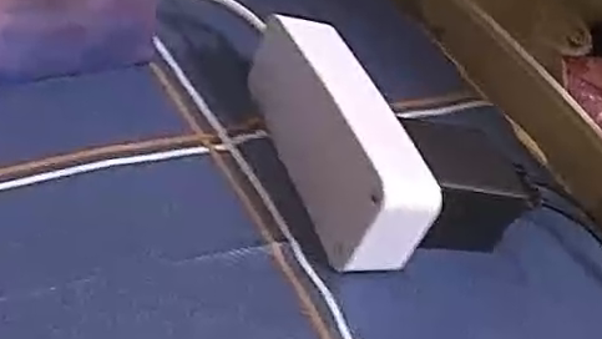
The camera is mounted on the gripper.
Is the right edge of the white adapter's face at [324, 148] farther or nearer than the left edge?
Nearer
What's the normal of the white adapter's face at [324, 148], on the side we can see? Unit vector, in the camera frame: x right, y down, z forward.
[-0.85, -0.04, -0.52]
